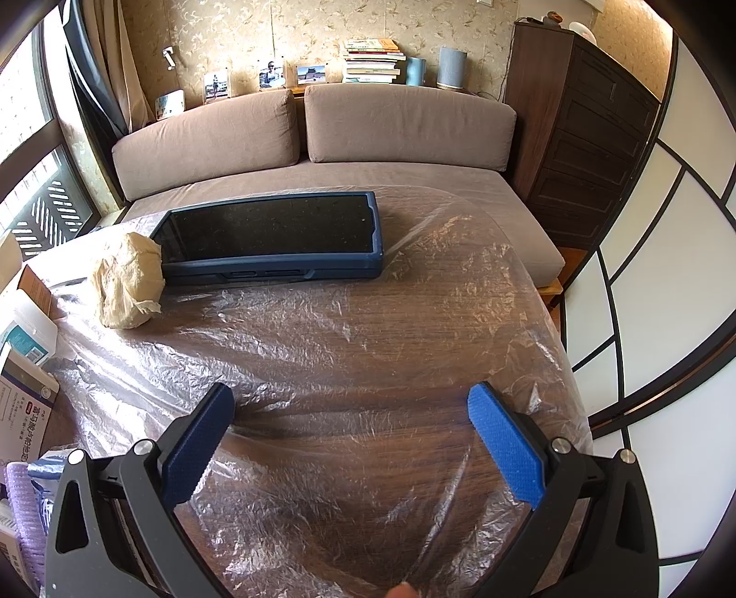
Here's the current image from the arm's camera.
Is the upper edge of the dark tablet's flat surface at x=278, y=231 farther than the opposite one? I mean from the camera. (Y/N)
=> Y
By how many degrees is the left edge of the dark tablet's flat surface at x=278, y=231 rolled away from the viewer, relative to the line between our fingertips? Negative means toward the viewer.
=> 0
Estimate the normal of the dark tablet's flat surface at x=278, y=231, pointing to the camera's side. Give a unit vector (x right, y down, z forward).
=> (0.04, -0.61, -0.79)
